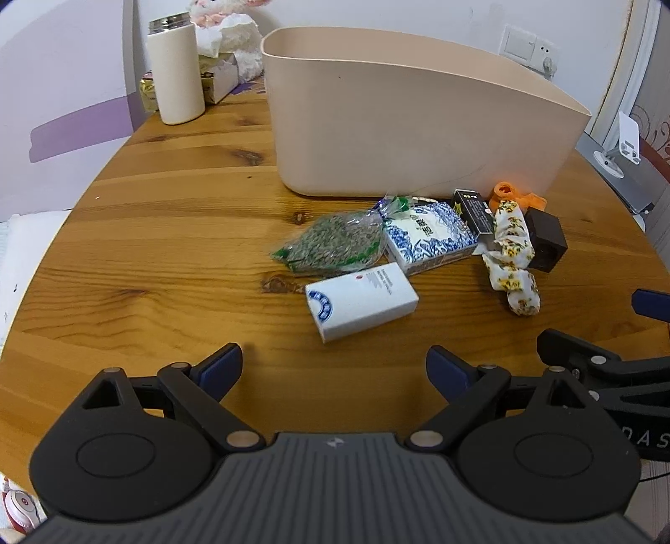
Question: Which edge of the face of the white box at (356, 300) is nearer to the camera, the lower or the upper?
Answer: lower

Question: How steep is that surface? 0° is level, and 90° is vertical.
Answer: 3°

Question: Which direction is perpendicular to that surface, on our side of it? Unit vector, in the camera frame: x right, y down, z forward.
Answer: [0.06, -0.57, -0.82]

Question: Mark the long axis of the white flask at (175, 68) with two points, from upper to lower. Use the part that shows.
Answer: (170, 15) and (183, 122)

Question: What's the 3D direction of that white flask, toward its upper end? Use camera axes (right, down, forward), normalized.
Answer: [0.09, -0.61, -0.79]

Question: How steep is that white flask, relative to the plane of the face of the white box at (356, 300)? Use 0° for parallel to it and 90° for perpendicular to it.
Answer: 86°

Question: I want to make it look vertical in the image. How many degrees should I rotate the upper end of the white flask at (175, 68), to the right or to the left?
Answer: turn it 7° right

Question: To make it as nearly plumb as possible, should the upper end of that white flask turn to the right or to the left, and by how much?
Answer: turn it 2° left

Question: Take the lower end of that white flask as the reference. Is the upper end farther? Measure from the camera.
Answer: no

